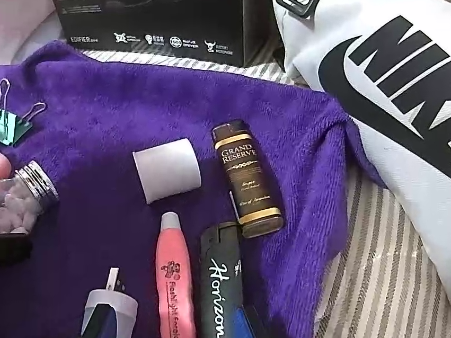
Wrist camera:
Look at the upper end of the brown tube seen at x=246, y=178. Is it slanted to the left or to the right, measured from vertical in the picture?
to the left
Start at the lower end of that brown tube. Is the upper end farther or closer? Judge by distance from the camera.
farther
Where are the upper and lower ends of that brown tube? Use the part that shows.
x=227, y=122 and x=264, y=234
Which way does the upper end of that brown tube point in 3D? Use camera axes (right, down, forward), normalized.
x=-0.21, y=-0.73, z=0.65
